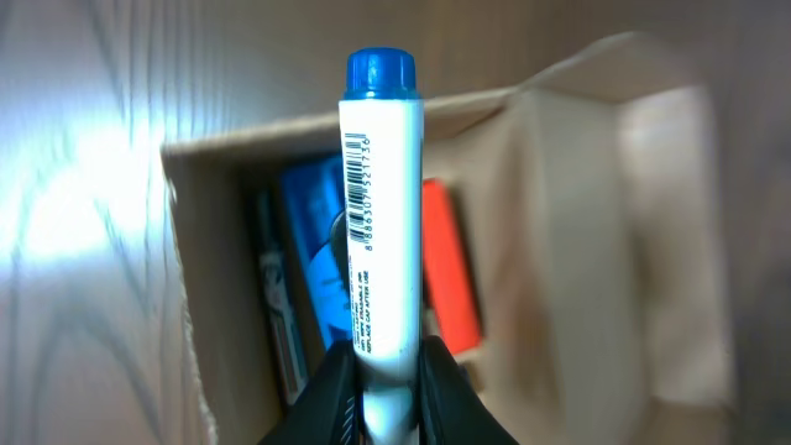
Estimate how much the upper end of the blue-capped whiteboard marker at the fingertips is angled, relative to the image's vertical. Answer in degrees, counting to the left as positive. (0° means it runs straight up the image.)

2

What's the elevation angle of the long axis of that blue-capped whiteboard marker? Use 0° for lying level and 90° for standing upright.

10 deg

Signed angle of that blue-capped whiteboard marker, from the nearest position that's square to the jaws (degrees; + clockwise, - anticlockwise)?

-2

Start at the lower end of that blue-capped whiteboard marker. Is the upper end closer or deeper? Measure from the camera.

Closer

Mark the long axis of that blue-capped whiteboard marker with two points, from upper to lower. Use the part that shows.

(378, 48) and (390, 442)

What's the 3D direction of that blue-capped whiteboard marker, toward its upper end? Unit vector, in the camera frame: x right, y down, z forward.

[-0.02, -0.97, -0.26]

